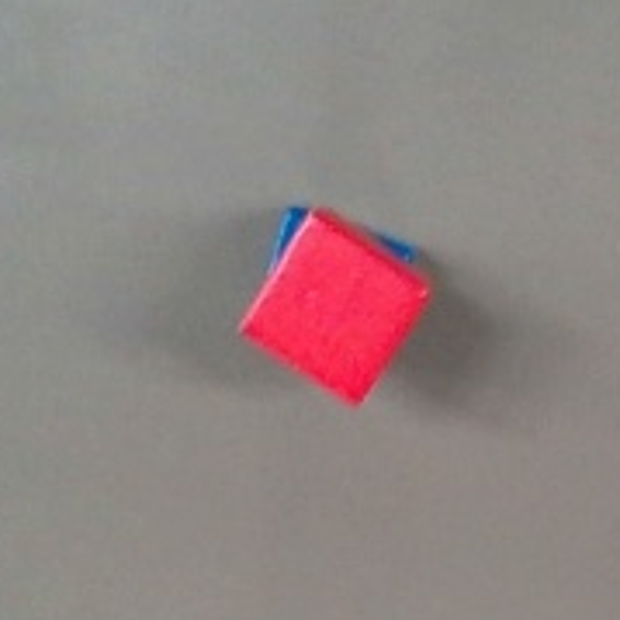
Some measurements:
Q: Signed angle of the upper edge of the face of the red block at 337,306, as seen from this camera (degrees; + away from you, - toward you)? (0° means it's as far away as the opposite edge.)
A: -3
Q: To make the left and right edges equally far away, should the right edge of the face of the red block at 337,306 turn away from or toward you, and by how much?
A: Turn it away from me by 7 degrees.
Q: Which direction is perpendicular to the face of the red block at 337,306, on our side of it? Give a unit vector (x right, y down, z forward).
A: [-0.15, 0.05, -0.99]
